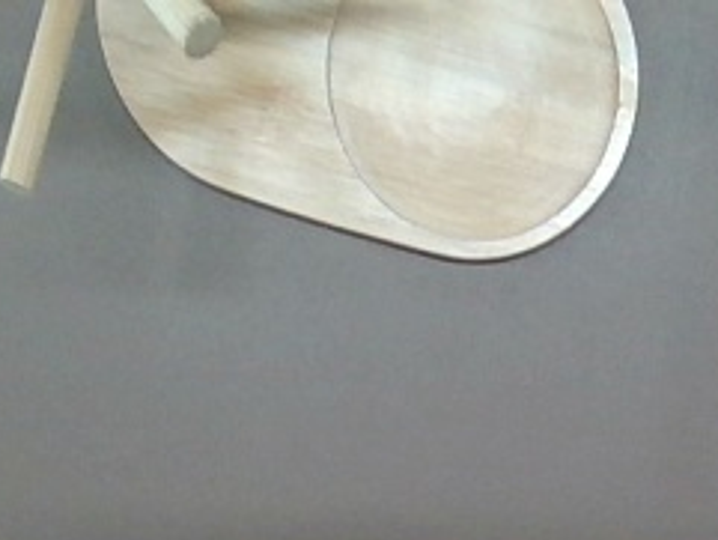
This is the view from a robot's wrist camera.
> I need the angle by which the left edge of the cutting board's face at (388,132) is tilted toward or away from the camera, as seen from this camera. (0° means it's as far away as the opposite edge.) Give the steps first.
Normal (right, down, forward): x=-0.08, y=-0.04, z=-1.00
Result: away by 3°
